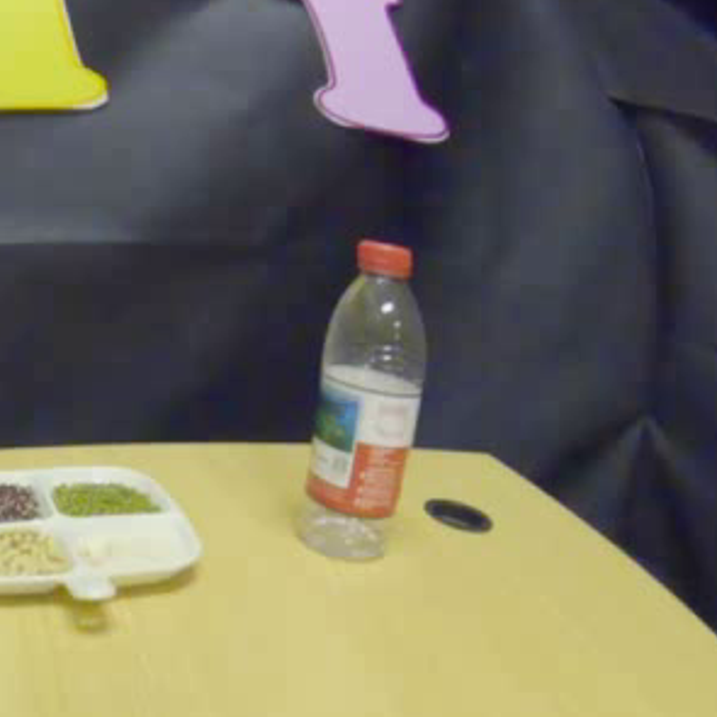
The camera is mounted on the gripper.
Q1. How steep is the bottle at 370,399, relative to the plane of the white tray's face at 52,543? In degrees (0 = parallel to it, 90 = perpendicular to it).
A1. 81 deg

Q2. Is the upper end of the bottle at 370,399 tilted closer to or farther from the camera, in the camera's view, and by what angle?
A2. 6 deg closer

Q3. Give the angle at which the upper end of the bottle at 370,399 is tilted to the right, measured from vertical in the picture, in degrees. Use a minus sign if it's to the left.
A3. 9

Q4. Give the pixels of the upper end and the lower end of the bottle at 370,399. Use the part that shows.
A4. 385,242 and 338,558

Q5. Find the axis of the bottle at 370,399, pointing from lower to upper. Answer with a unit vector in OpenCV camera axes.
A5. x=0.18, y=-0.98, z=-0.05

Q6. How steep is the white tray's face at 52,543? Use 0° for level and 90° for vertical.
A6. 1 deg

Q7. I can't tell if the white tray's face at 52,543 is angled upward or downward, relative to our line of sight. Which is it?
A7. up

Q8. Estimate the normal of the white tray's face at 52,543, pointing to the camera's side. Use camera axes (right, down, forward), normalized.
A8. x=0.17, y=-0.97, z=-0.20

